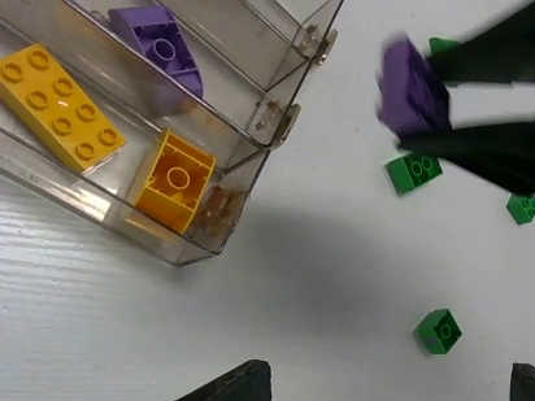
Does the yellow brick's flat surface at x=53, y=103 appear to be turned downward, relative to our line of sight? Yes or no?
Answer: No.
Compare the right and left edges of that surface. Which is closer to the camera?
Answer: Left.
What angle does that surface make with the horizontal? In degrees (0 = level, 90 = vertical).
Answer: 1 degree.
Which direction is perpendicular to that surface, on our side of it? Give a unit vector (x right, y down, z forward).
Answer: x=0.47, y=-0.23, z=-0.85
